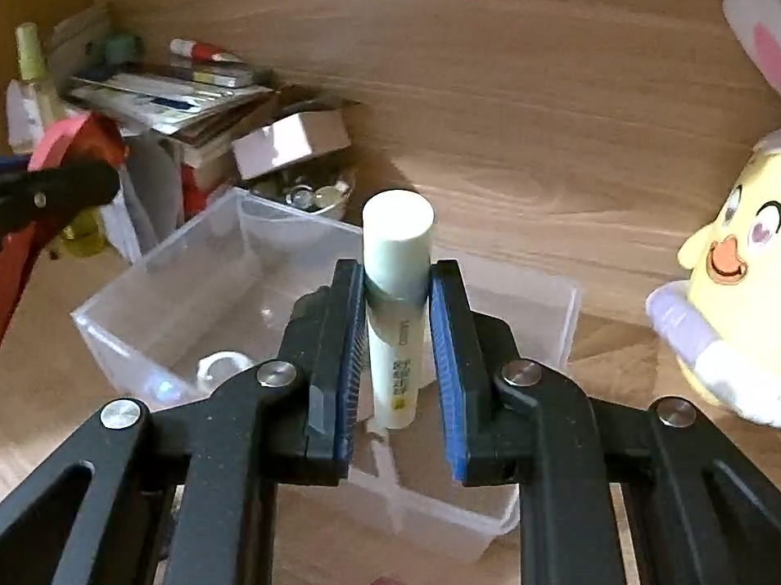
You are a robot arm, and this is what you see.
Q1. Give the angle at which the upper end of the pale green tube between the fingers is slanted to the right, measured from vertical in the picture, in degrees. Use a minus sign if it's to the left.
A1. 1

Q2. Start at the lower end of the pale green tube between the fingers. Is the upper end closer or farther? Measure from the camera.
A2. Closer

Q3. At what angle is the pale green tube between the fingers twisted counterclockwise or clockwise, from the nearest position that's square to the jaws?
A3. 0 degrees

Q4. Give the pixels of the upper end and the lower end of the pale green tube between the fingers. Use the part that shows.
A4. (399, 189) and (396, 432)

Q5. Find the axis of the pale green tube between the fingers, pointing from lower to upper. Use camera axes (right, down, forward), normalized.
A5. (0.00, -0.72, -0.69)

